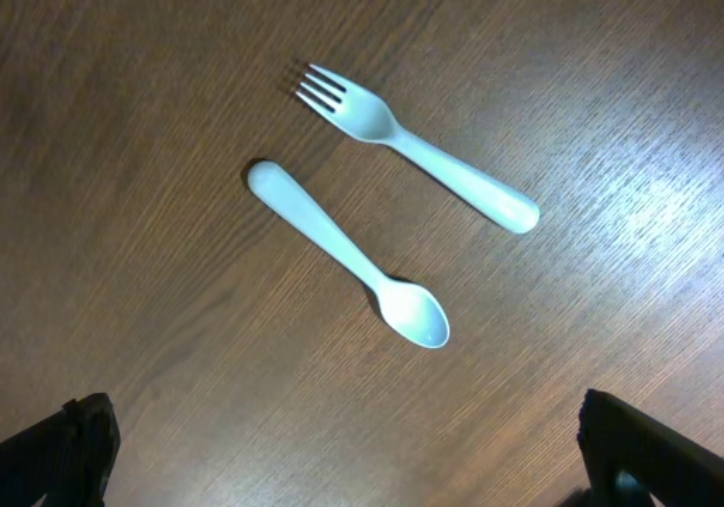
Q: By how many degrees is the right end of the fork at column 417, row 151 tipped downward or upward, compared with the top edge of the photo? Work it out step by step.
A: Ends: right column 534, row 226; left column 302, row 78
Result: 32 deg down
